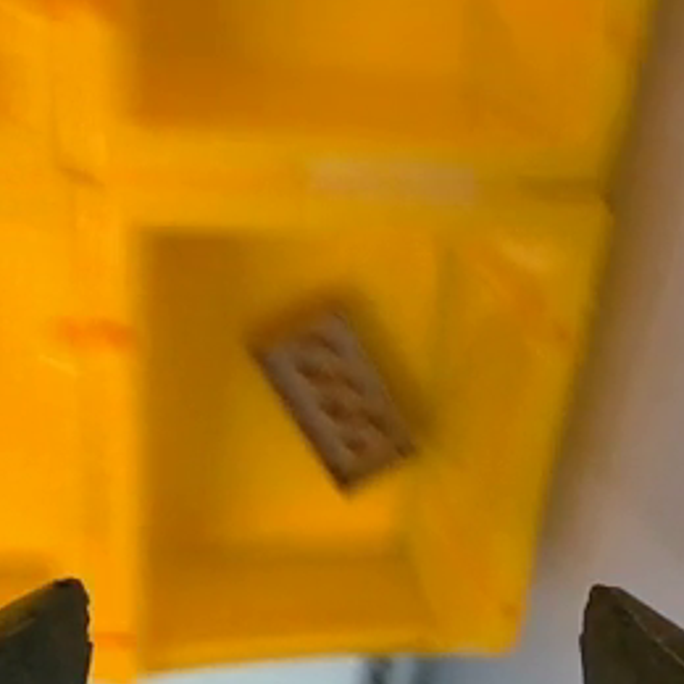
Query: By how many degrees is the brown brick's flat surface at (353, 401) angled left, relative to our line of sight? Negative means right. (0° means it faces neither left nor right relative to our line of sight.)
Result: -11
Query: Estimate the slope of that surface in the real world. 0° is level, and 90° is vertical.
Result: 8 deg.
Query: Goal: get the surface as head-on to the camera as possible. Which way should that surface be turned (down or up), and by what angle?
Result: Turn it 20 deg up.
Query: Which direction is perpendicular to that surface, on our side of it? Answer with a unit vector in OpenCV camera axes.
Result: (0.17, 0.29, -0.94)
